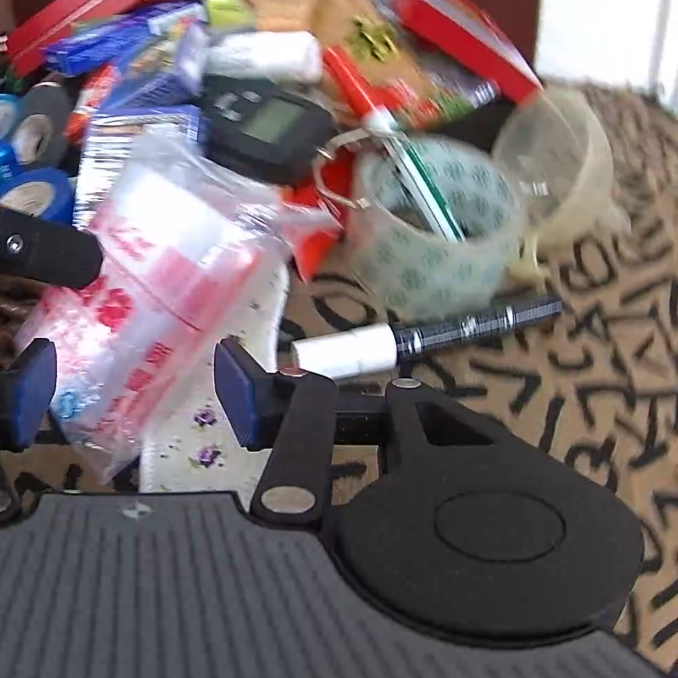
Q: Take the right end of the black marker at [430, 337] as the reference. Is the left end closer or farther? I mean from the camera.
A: closer
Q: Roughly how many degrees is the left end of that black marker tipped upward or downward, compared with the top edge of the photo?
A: 13° downward
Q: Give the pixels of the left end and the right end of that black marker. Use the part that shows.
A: [294, 365] and [562, 301]
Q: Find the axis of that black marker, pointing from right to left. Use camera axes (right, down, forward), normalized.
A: [-0.94, 0.16, -0.31]
